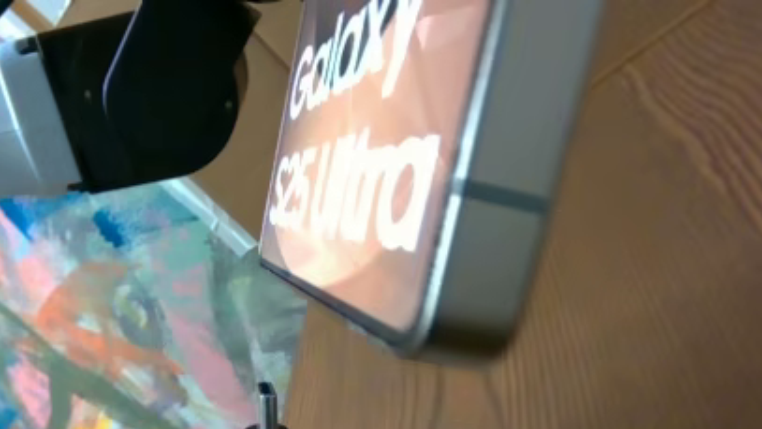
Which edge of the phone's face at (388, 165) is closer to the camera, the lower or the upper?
Lower
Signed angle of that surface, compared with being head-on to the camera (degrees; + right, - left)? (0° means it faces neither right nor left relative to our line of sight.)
-69
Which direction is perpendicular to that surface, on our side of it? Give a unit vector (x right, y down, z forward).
[-0.91, -0.20, -0.36]
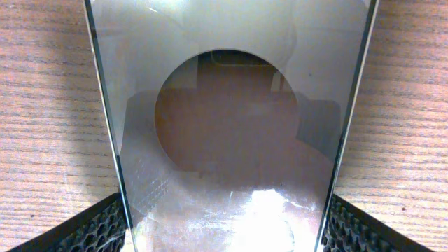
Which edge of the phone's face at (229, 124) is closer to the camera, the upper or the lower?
Upper
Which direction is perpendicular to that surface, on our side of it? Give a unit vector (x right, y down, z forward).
[-0.01, 0.36, -0.93]
